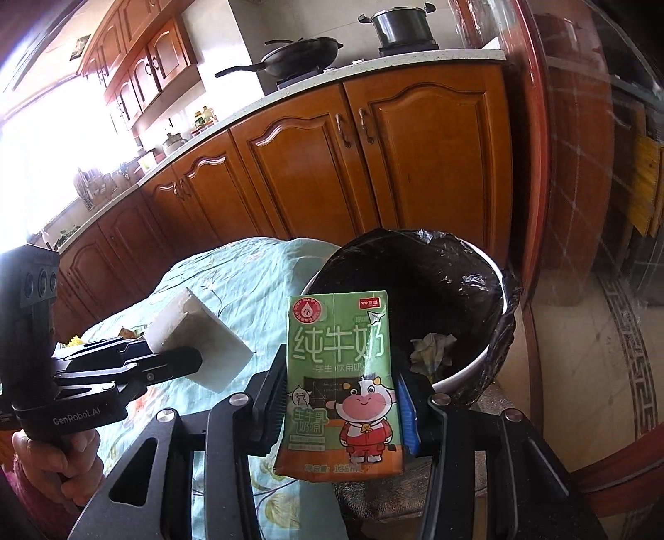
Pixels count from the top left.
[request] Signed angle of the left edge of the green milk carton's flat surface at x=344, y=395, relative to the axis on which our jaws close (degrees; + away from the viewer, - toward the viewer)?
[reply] 7
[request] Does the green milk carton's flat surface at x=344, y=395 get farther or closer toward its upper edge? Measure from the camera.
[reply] farther
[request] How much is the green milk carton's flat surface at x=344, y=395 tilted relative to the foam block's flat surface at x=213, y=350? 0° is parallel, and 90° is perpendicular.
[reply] 76°
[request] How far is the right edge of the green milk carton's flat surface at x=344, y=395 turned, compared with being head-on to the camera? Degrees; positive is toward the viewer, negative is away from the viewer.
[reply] 5
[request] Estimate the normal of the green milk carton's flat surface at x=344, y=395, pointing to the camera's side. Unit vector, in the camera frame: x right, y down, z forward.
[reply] [-0.13, -0.61, -0.78]
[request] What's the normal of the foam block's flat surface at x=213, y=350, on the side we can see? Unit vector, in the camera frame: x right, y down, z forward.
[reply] [0.64, 0.35, -0.68]
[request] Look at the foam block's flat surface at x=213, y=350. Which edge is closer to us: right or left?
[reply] the left edge
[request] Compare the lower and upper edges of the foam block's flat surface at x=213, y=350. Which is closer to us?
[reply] the upper edge
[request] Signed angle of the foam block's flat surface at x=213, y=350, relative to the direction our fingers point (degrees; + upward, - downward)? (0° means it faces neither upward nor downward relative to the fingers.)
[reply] -16
